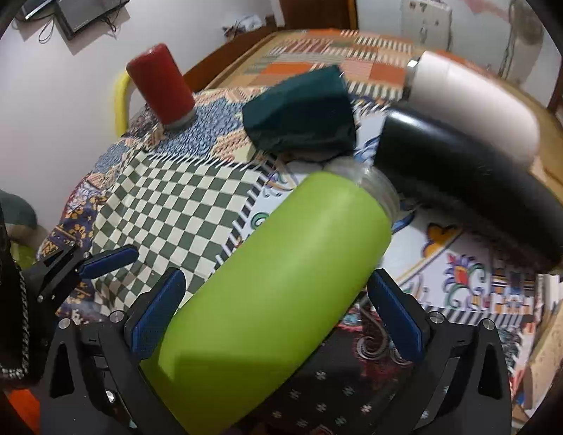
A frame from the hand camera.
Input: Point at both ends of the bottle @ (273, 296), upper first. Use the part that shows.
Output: (376, 169) and (156, 405)
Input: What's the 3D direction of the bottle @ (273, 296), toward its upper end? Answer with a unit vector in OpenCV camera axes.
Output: [0.66, -0.70, 0.28]
